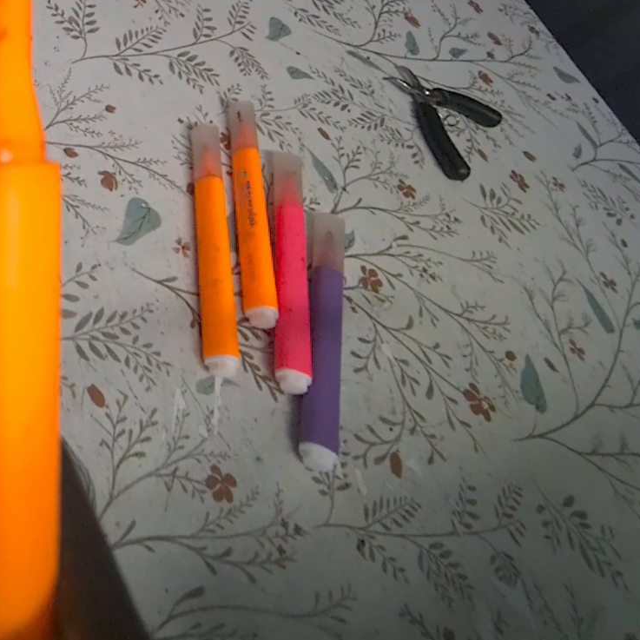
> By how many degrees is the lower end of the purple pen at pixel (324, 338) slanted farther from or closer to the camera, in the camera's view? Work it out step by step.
Ends: lower (319, 472); upper (329, 214)
Axis, upper to lower (right, down, forward): x=-0.09, y=0.82, z=-0.56
Result: Closer by 34 degrees
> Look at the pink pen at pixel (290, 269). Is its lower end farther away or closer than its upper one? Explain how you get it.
Ends: lower (296, 395); upper (284, 153)
Axis, upper to lower (right, down, forward): x=0.01, y=0.87, z=-0.49
Result: Closer
